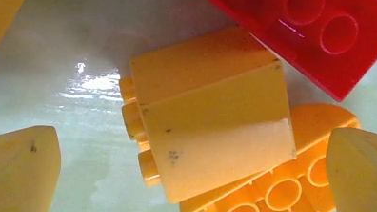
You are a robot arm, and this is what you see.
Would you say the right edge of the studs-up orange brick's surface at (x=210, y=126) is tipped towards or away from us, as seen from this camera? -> away
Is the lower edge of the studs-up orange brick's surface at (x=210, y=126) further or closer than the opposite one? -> further
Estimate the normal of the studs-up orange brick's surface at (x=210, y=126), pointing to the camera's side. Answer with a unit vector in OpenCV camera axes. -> (0.21, 0.45, -0.87)
